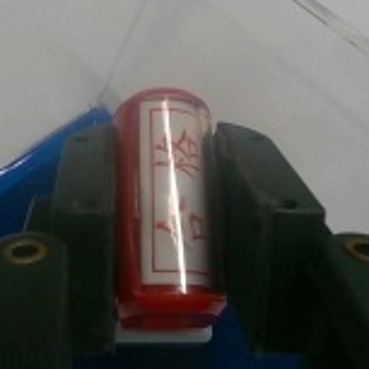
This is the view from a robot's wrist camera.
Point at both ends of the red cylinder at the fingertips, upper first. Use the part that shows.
(160,89) and (165,329)
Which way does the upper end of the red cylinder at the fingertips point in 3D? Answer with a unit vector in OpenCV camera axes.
x=-0.04, y=-0.92, z=0.39
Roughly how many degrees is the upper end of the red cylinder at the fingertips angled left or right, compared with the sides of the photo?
Left by 1 degree
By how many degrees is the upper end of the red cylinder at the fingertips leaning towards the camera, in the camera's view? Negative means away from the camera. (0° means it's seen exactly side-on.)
-22
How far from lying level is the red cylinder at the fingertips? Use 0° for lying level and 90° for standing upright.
5 degrees
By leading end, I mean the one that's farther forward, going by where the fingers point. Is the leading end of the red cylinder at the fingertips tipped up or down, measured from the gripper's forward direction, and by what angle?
Up by 44 degrees
